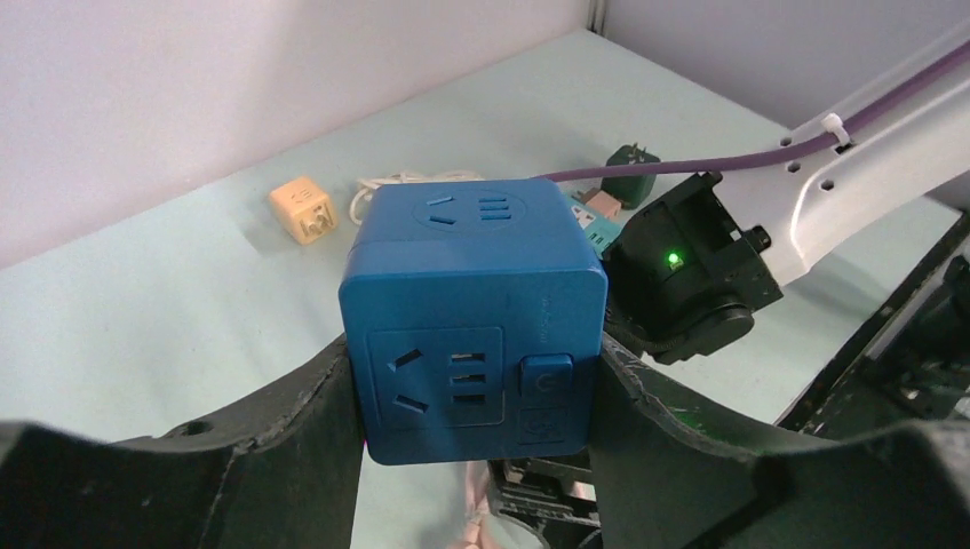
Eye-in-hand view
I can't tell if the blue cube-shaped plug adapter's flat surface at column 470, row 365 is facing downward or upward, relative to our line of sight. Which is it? down
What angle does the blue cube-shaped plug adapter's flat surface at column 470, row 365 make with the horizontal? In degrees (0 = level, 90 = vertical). 64 degrees
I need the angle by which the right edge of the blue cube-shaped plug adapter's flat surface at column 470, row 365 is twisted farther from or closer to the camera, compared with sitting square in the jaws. farther by 4 degrees
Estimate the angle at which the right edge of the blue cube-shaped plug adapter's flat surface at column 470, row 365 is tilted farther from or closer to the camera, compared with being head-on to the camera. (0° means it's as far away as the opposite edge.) farther by 3 degrees
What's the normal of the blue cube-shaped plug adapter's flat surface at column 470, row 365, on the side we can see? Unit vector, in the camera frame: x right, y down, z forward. [0.06, 0.43, -0.90]
